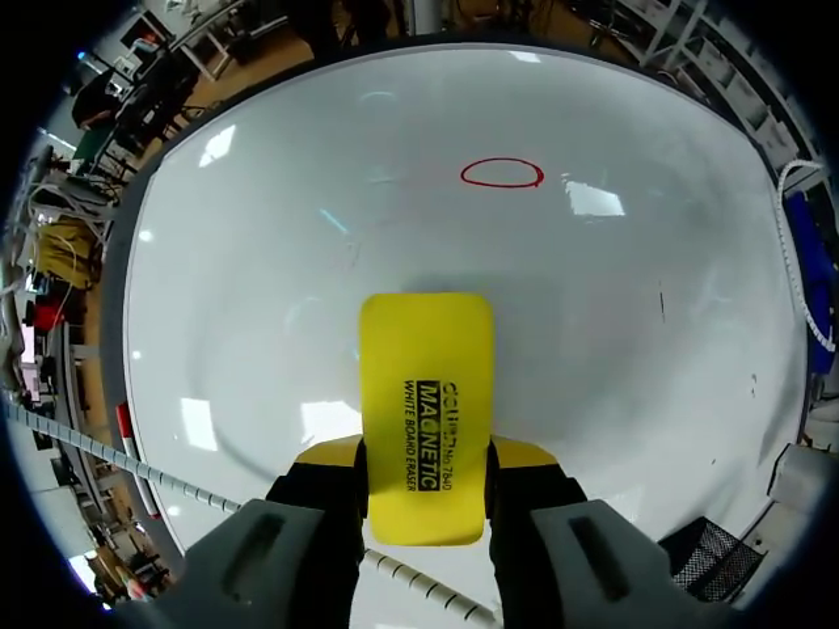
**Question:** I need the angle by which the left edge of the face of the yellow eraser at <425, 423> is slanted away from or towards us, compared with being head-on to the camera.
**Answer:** 2° away

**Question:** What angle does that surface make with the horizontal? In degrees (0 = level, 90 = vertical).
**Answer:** 4°

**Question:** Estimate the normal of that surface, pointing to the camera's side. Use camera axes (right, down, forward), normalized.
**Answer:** x=-0.05, y=-0.12, z=-0.99

